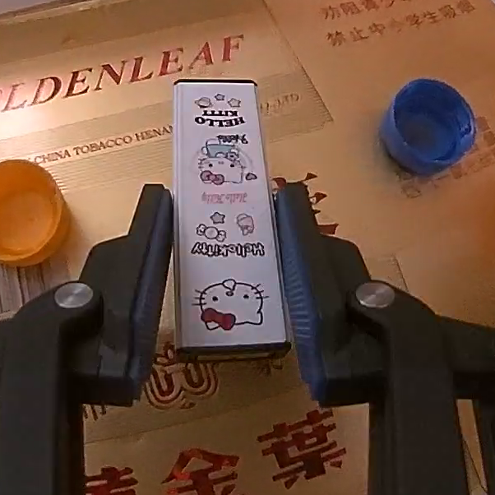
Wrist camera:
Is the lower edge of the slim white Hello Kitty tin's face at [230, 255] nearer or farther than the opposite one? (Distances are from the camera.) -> Nearer
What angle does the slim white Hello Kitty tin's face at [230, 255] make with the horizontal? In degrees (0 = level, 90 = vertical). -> 2°
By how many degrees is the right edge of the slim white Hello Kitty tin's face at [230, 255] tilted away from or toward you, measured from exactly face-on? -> 5° away
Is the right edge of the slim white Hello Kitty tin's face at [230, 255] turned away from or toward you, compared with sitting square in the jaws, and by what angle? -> 4° away
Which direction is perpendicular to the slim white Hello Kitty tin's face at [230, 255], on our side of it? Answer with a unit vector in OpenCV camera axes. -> (0.11, -0.30, -0.95)
